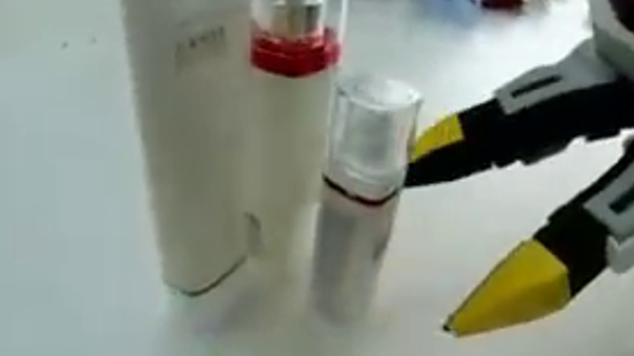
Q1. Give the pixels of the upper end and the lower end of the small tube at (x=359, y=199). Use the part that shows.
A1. (x=380, y=77) and (x=335, y=320)

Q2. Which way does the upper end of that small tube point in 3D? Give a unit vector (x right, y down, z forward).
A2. [0.10, -0.85, -0.52]

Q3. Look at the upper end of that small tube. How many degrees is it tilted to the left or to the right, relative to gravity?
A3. To the left by 1 degree.

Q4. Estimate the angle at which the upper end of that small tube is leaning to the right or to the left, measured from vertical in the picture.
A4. To the right by 10 degrees.

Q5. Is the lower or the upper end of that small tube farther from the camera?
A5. The lower end.

